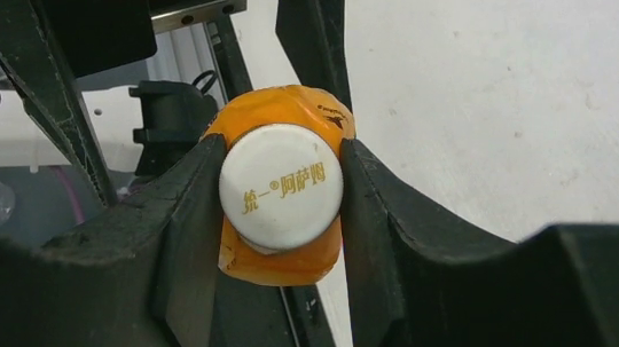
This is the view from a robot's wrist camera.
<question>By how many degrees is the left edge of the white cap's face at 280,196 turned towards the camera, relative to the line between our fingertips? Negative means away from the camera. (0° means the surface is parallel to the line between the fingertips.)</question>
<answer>-2</answer>
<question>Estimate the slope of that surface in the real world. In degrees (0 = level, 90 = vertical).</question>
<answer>24 degrees</answer>
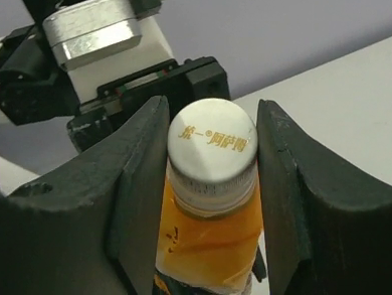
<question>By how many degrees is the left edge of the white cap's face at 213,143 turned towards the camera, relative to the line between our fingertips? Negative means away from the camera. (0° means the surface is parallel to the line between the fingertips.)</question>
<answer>2</answer>
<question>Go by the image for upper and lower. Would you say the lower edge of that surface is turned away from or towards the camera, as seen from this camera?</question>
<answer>Towards</answer>
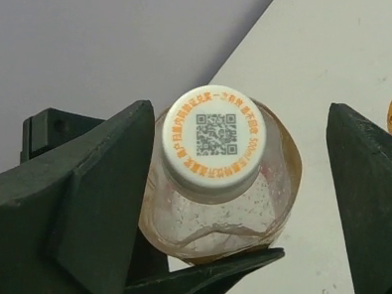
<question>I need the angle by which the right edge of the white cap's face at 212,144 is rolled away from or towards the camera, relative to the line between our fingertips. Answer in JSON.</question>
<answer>{"direction": "away", "degrees": 9}</answer>
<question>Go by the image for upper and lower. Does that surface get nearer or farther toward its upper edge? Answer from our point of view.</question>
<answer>Farther</answer>
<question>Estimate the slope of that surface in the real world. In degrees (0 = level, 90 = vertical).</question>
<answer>32 degrees</answer>
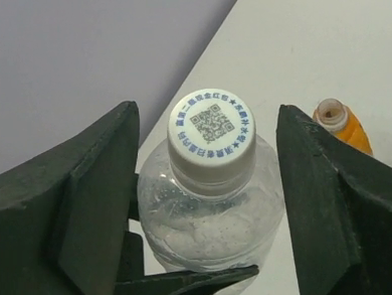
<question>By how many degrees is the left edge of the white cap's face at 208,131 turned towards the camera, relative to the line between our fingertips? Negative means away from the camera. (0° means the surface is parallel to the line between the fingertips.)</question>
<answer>-1</answer>
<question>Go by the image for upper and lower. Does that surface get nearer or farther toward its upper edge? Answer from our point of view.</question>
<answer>Farther</answer>
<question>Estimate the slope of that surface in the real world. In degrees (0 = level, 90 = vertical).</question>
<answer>31 degrees</answer>
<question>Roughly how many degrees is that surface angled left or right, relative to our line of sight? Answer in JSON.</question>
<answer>{"direction": "left", "degrees": 1}</answer>
